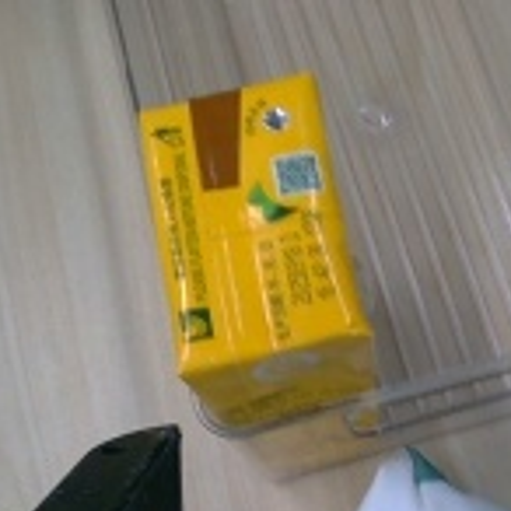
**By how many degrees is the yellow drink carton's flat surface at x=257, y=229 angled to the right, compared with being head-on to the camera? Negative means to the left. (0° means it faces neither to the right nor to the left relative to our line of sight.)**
-12

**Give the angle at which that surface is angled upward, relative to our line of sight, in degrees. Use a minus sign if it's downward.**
28

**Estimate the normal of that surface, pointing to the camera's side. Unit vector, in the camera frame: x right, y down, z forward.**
[-0.18, -0.44, -0.88]

